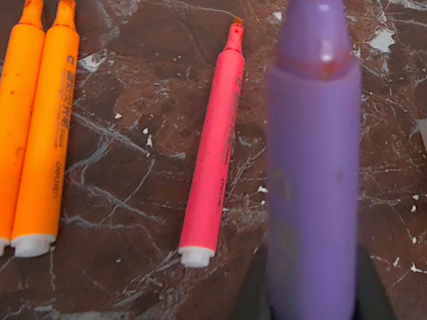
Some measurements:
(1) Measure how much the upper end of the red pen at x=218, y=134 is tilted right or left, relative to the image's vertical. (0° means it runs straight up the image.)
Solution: right by 10 degrees
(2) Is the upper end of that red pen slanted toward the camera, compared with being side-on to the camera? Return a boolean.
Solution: false
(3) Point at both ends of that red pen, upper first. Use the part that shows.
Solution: x=238, y=18 and x=194, y=267
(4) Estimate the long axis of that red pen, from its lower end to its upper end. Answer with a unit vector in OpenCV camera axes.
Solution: [0.15, -0.94, 0.31]
